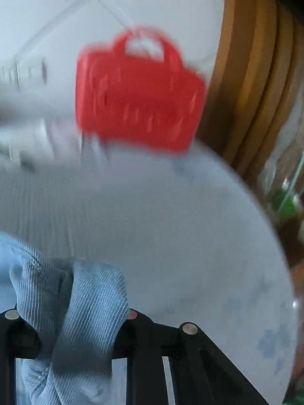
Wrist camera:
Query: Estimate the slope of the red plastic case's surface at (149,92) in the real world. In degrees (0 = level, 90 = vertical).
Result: 79°
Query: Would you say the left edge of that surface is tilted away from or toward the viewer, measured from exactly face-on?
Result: toward
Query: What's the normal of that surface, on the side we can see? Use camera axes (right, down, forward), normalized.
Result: [0.16, 0.59, -0.79]
